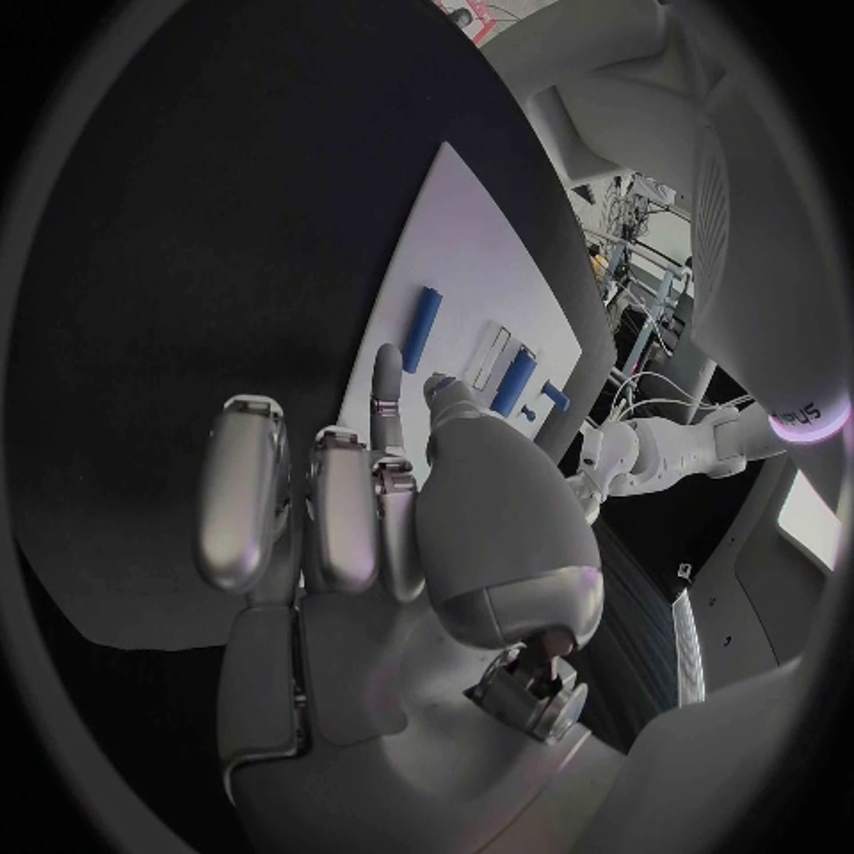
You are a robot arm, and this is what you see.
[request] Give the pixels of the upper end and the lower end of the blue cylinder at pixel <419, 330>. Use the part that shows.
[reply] <433, 290> and <406, 371>
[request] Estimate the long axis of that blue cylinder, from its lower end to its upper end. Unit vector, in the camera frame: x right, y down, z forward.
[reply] (0.39, -0.82, -0.43)
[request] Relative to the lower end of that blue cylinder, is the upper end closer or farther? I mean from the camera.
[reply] Closer.
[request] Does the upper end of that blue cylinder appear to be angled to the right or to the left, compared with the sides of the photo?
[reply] Right.
